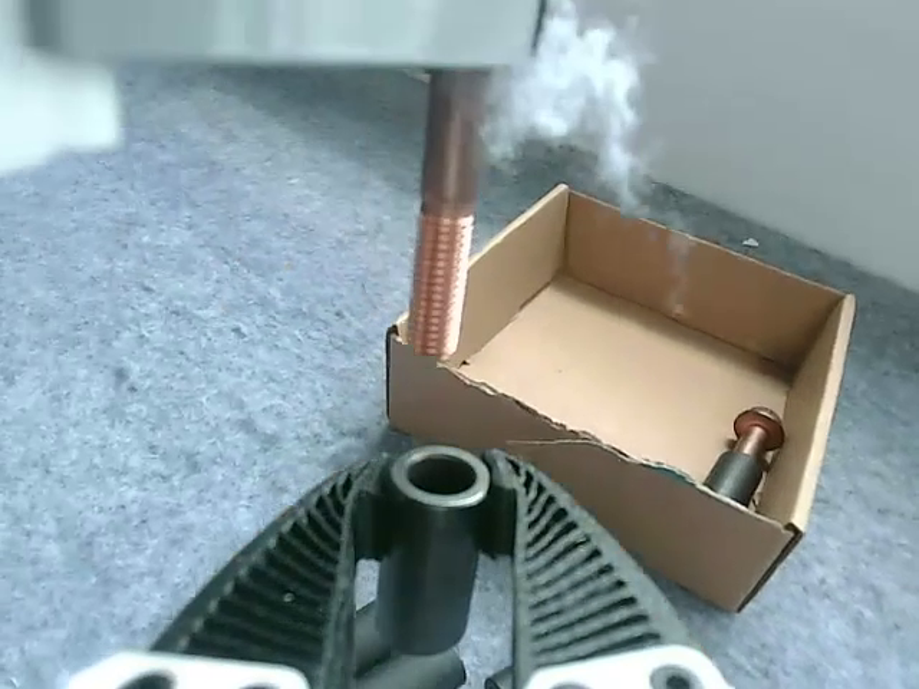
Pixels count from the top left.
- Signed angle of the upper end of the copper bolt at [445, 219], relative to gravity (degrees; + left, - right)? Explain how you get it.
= Ends: upper [460, 69]; lower [431, 357]
Axis, lower to upper (right, down, forward): x=0.11, y=-0.86, z=-0.50
Up: x=0.09, y=-0.76, z=-0.64
Result: -1
